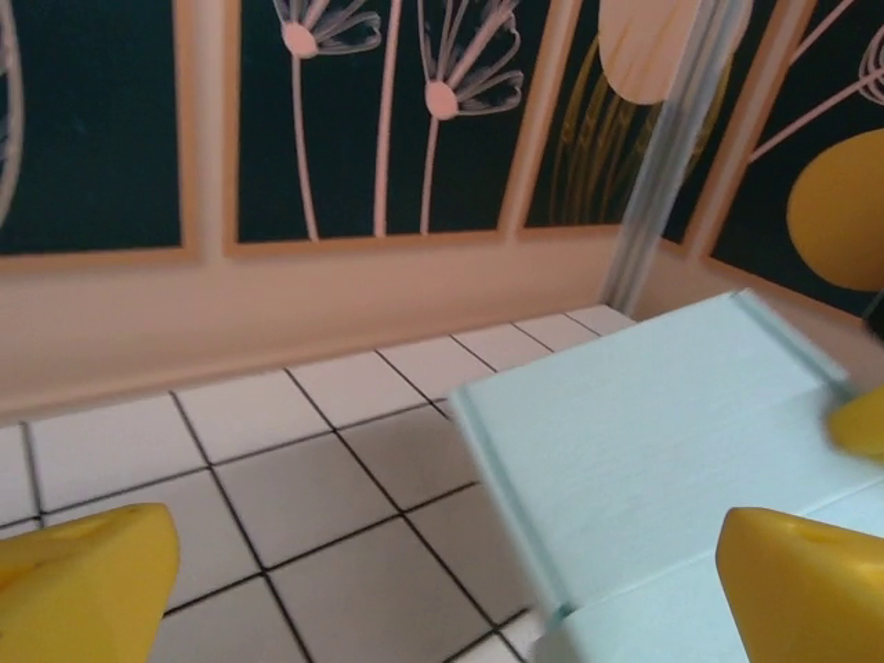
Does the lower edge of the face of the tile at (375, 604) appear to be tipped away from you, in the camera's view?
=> no
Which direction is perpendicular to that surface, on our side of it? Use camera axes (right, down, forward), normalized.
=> [0.18, -0.87, -0.46]
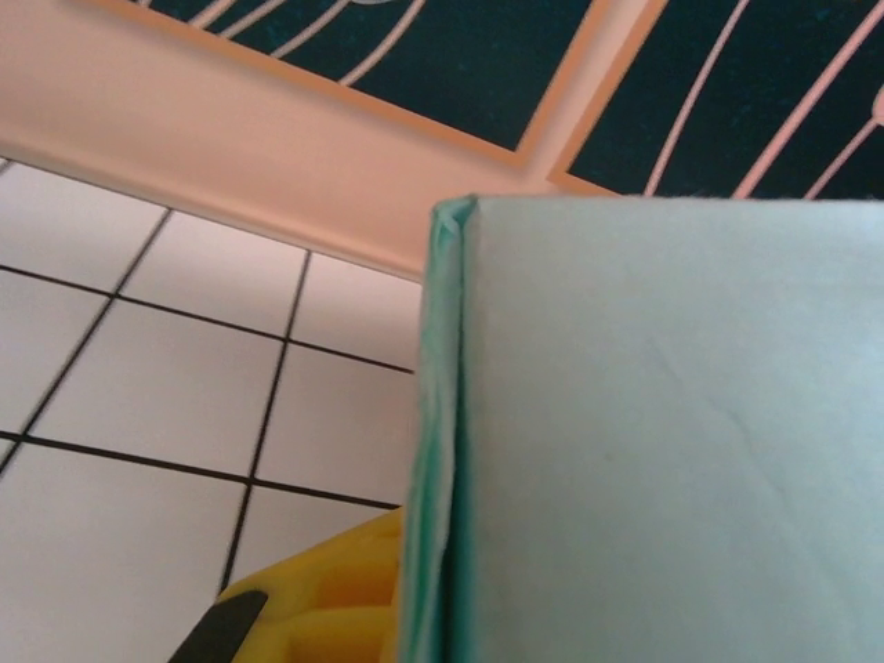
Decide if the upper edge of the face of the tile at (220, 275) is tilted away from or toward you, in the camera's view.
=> away
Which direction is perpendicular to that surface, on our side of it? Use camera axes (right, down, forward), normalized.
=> [0.37, -0.69, -0.62]
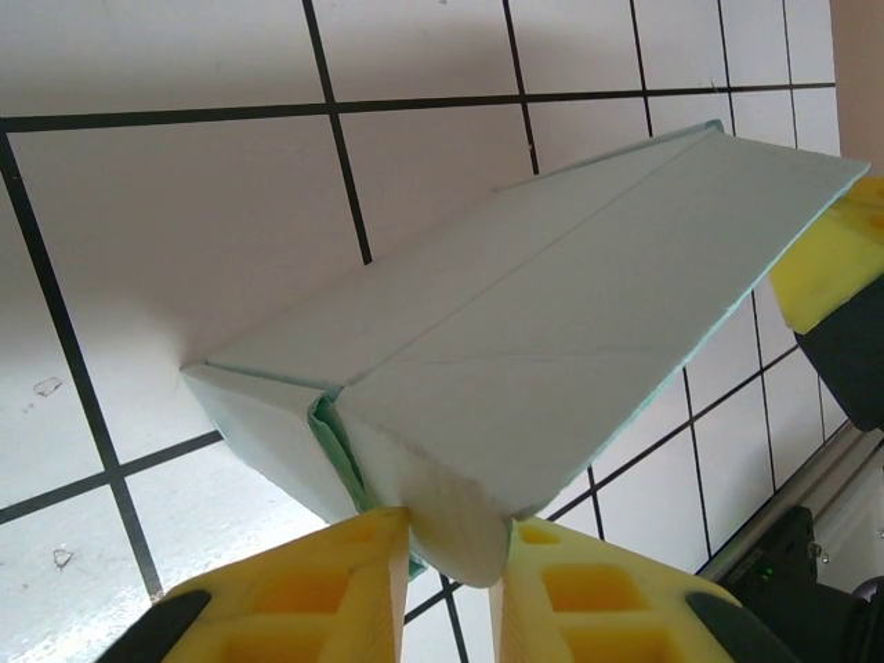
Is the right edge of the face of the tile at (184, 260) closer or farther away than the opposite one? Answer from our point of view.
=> farther away
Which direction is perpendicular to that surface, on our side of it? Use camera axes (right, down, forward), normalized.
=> [0.59, 0.01, -0.81]
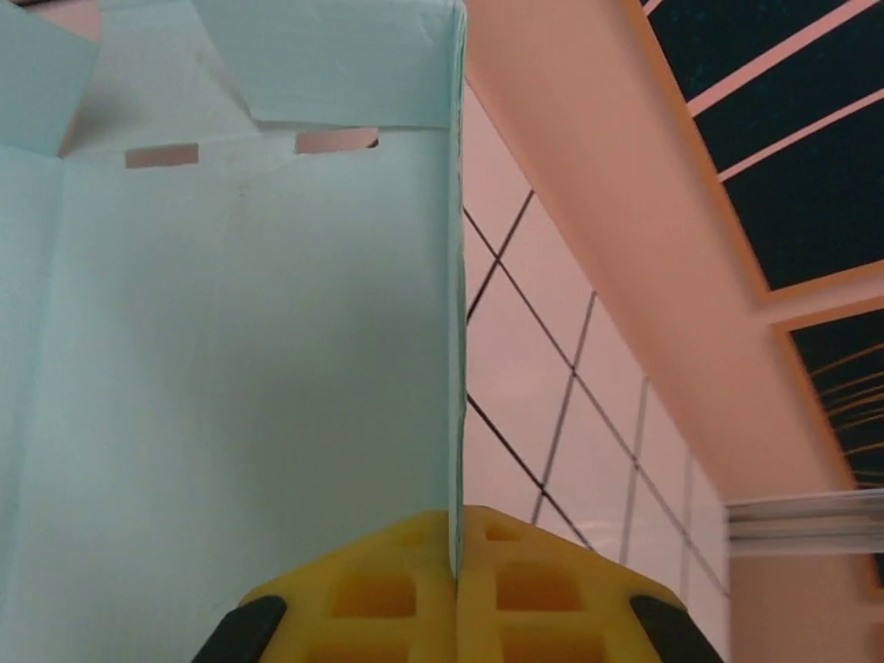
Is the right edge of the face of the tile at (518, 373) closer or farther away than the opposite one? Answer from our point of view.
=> farther away
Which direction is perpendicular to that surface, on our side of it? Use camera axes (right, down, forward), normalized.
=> [0.74, -0.27, -0.61]
